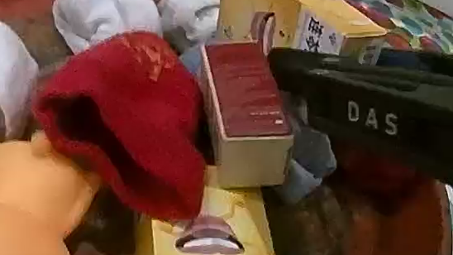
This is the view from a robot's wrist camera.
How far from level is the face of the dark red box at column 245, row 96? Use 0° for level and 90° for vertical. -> 20 degrees
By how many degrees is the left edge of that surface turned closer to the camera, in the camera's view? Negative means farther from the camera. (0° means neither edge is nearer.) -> 3
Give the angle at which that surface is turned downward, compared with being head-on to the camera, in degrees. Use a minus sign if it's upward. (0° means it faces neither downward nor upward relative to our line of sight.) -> -39
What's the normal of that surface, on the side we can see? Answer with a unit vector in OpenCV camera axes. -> x=0.02, y=-0.58, z=-0.82
